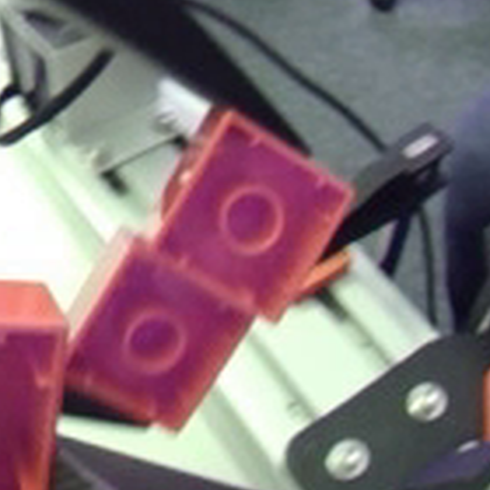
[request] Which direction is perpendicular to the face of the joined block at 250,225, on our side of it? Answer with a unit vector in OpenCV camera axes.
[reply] (0.26, 0.19, -0.95)
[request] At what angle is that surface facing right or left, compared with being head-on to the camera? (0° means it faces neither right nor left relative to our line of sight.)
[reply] 16° right
